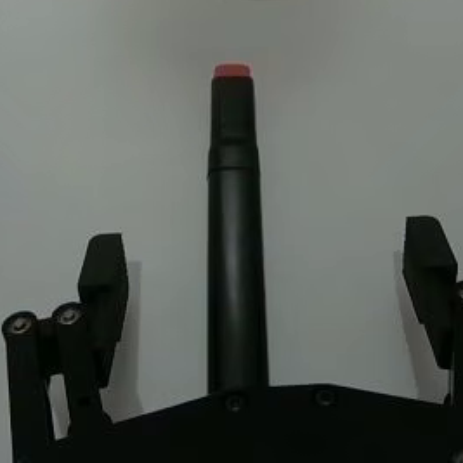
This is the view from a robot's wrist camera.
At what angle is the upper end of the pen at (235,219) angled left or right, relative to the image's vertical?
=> Left by 1°
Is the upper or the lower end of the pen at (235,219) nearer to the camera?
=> Lower
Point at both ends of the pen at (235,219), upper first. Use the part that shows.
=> (232,64) and (237,390)
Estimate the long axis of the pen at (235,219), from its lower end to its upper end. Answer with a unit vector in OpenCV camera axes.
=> [-0.01, -0.95, 0.30]
